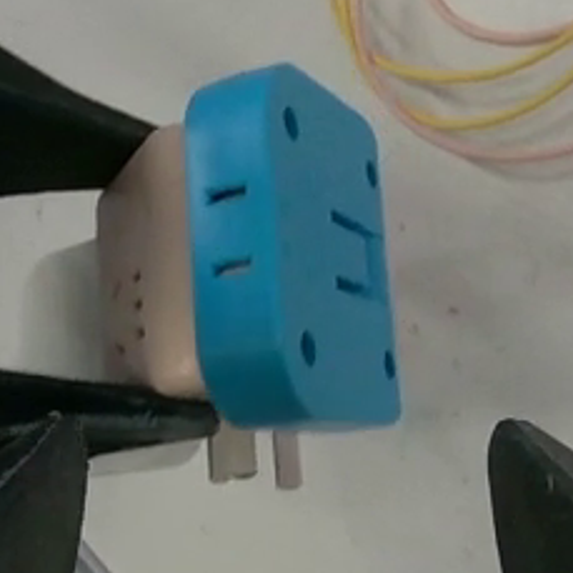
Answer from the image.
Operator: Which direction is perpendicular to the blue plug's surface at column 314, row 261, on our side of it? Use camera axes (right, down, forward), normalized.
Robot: [0.83, -0.15, -0.54]
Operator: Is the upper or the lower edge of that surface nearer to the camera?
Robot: lower
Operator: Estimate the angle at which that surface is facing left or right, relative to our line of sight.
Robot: 59 degrees right
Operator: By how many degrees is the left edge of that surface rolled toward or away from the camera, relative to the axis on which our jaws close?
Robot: 57 degrees toward
